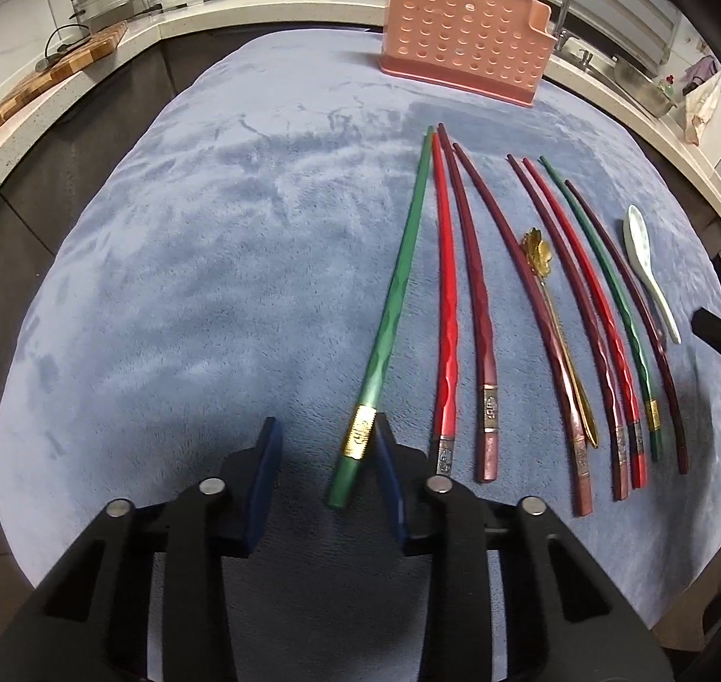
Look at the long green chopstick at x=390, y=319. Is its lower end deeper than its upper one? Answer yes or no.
No.
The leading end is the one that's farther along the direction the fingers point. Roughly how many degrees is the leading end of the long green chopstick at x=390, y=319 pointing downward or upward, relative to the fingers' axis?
52° up.
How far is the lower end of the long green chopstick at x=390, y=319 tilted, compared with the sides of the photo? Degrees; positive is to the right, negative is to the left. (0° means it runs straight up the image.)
-14
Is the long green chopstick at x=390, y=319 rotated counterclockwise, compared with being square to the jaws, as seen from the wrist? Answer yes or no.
No.
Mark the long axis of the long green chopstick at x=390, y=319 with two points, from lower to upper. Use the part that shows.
x=333, y=509 and x=431, y=126
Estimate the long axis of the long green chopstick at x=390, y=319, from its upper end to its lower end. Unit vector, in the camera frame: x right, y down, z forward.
x=-0.27, y=0.88, z=-0.40
